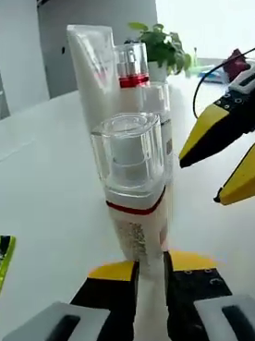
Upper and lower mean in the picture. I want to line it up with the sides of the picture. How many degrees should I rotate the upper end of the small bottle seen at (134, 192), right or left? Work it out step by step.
Ends: upper (117, 114); lower (152, 269)
Result: Turn it right by 13°.
